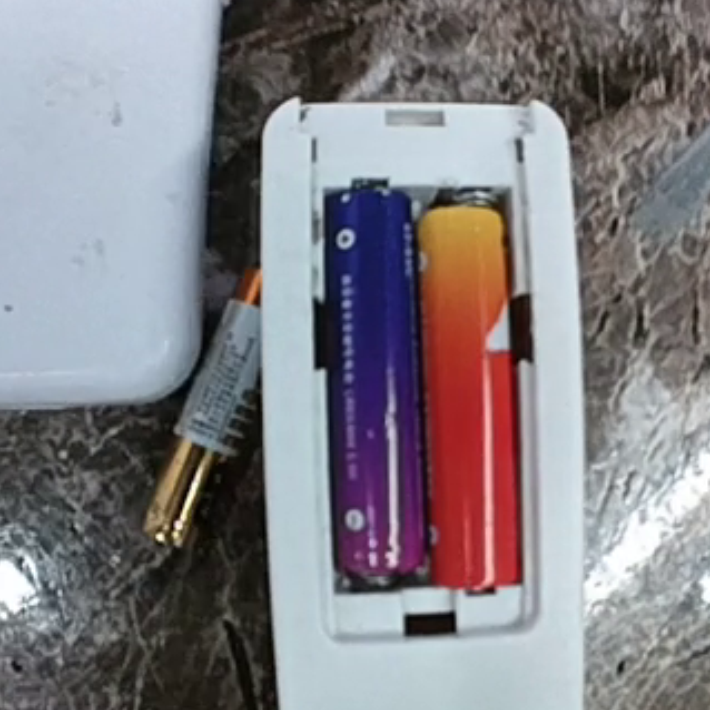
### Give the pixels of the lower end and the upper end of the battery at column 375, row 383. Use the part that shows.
column 384, row 583 and column 368, row 183

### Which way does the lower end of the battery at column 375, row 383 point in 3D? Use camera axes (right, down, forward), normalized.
x=0.04, y=0.99, z=-0.11

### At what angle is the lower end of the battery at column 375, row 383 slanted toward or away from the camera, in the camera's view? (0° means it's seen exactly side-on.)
Toward the camera by 4 degrees

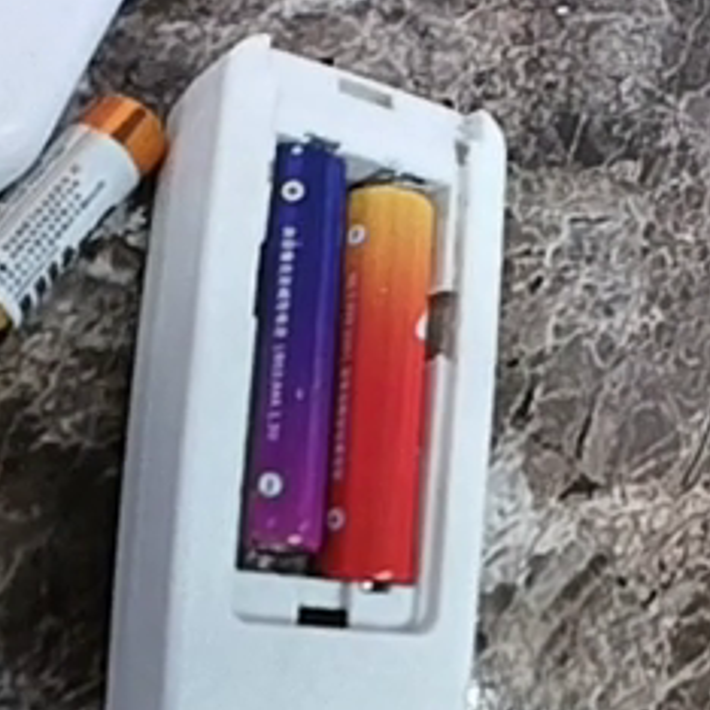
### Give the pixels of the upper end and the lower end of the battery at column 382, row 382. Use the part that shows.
column 394, row 183 and column 369, row 582

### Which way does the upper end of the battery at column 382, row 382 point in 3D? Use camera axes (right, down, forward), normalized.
x=0.06, y=-0.96, z=0.27

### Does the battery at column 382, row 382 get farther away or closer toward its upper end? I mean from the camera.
Farther away

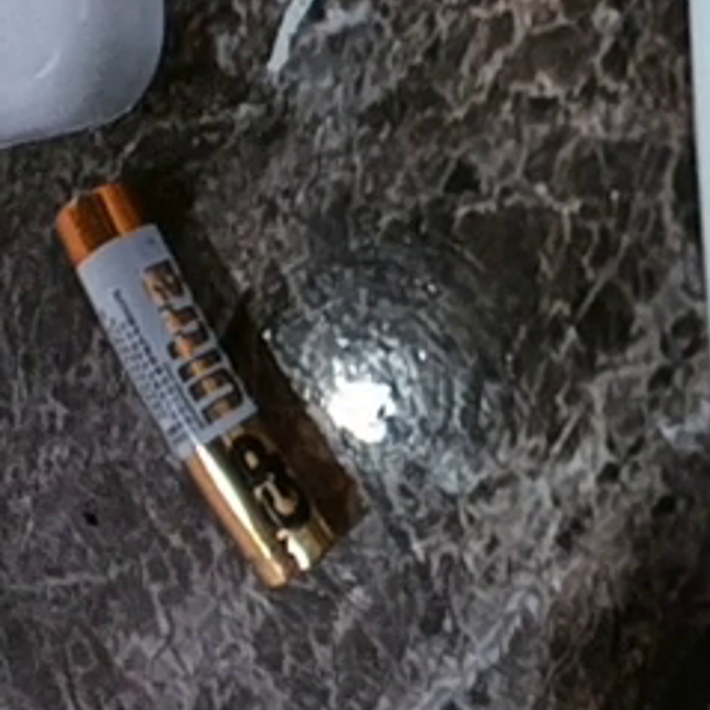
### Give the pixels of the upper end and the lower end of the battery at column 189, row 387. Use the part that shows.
column 84, row 194 and column 312, row 568

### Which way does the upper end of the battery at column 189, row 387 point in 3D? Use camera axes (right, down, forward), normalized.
x=-0.55, y=-0.84, z=0.00

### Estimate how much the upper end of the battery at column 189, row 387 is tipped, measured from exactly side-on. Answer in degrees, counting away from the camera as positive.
4

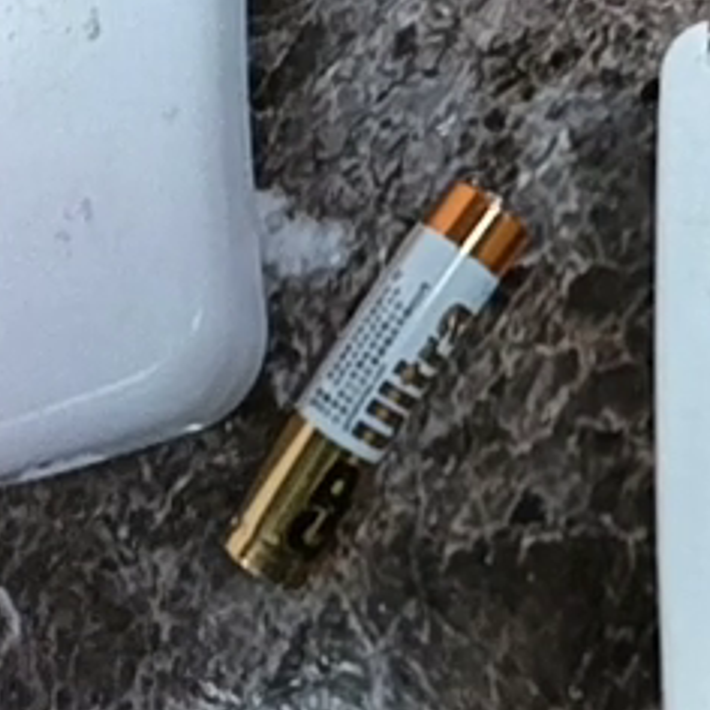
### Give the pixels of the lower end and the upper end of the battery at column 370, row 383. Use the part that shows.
column 258, row 577 and column 493, row 195

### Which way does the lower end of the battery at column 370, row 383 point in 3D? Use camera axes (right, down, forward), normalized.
x=-0.54, y=0.84, z=0.07

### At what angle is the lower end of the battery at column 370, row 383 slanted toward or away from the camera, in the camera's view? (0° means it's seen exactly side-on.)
Away from the camera by 5 degrees

